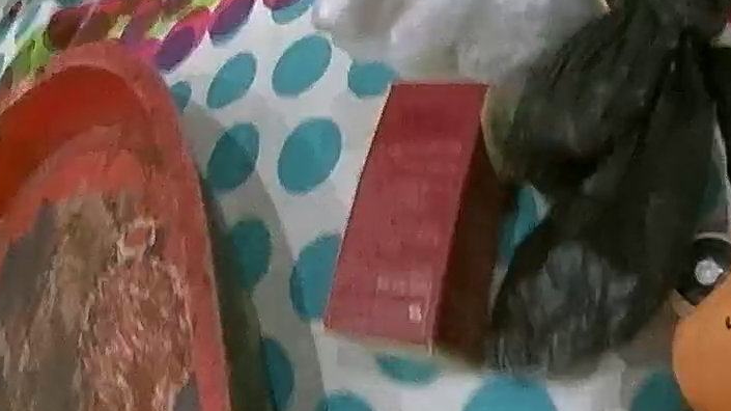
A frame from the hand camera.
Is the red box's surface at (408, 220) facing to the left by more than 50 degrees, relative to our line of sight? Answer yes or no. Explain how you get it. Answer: Normal (right, down, forward): x=-0.48, y=-0.41, z=-0.78
Result: No
